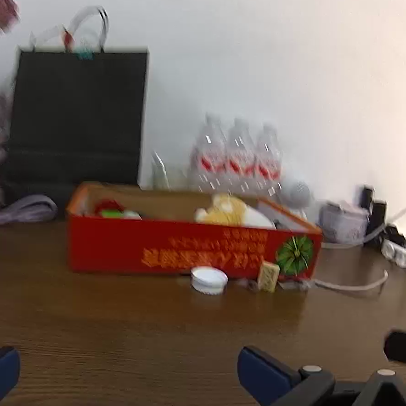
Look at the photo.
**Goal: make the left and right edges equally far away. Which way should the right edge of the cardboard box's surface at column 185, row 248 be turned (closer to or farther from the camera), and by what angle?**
turn it closer to the camera by 11°

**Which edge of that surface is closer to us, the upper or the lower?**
upper

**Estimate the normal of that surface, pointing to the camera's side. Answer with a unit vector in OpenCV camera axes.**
[0.24, 0.24, -0.94]

